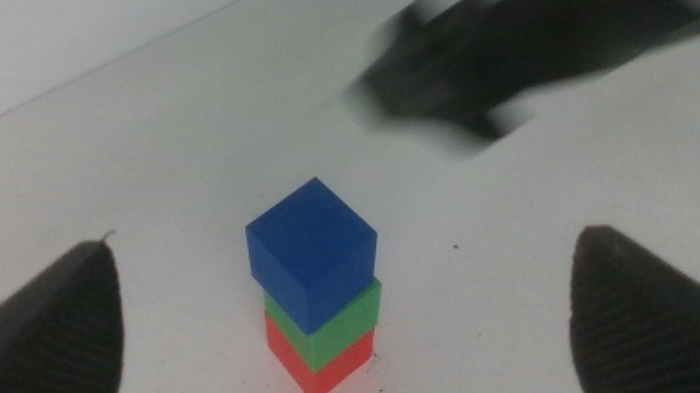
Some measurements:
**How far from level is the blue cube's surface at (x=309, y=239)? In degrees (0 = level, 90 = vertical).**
5°

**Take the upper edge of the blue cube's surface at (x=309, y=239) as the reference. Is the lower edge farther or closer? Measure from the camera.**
Closer

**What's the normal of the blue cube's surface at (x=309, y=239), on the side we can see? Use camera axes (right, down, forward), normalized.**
x=0.04, y=-0.52, z=-0.85

